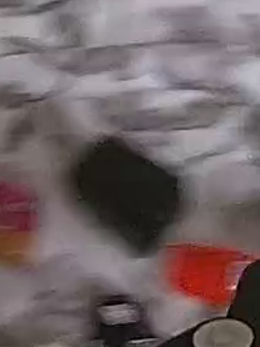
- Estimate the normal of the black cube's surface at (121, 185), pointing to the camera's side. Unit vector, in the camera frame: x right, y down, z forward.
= x=-0.15, y=-0.59, z=-0.79
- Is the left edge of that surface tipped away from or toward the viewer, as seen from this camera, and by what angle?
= 12° away from the viewer.
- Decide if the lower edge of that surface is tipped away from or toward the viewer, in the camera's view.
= Toward the viewer.
